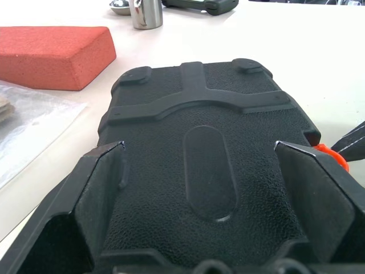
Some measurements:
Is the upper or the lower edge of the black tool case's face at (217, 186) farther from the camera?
the upper edge
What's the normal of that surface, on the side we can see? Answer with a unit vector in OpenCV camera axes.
(-0.06, -0.74, -0.67)
